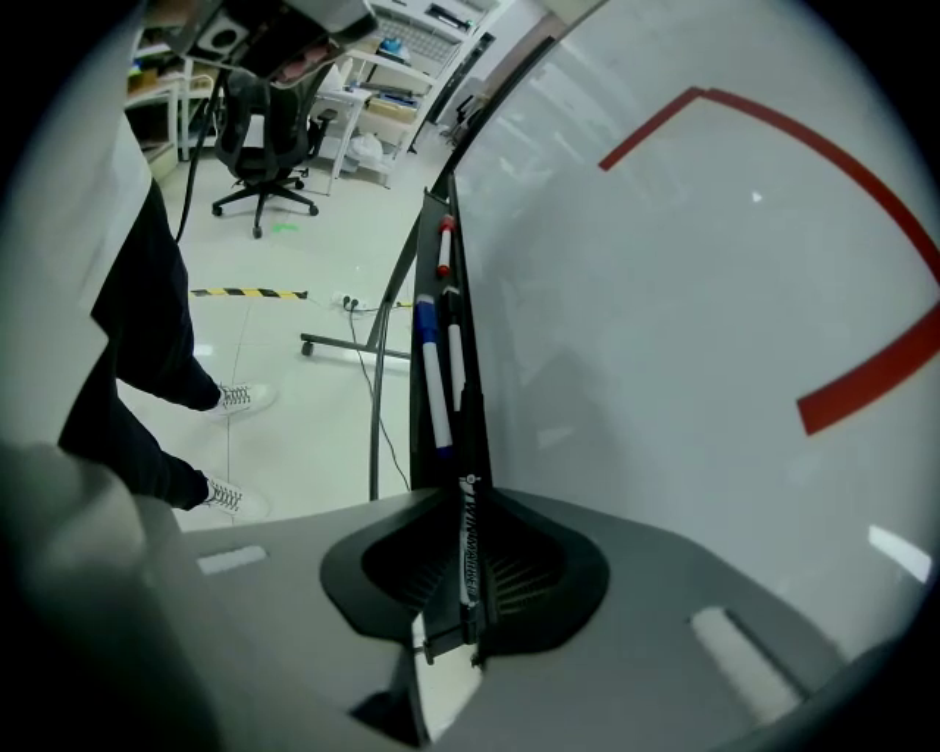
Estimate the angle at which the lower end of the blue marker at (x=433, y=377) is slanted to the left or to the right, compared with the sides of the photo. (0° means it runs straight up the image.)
right by 8 degrees
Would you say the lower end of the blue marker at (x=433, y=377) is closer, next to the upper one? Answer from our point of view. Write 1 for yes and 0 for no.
1
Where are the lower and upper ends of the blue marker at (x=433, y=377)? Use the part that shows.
(x=446, y=457) and (x=424, y=295)
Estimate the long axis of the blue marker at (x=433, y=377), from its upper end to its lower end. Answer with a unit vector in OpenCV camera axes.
x=0.19, y=0.88, z=-0.44
